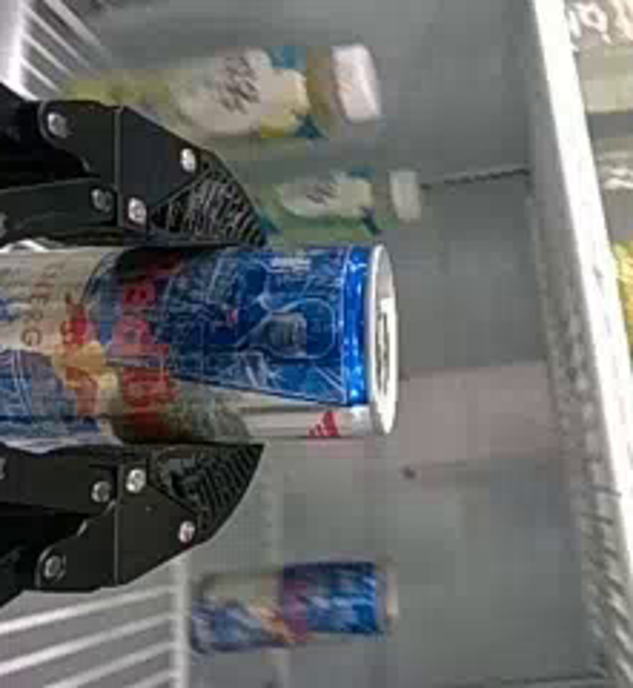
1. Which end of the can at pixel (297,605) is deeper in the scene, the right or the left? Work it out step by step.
Ends: left (190,620); right (395,591)
Axis, right to left (right, down, forward): (-0.93, 0.18, 0.31)
Result: left
